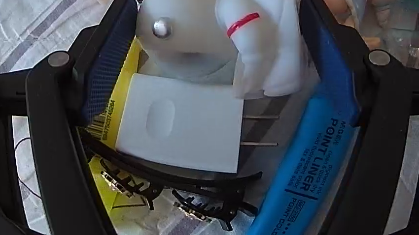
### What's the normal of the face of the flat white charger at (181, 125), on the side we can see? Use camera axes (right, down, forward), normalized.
[-0.07, -0.13, -0.99]

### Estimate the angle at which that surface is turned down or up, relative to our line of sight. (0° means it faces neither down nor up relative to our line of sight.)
up by 6 deg

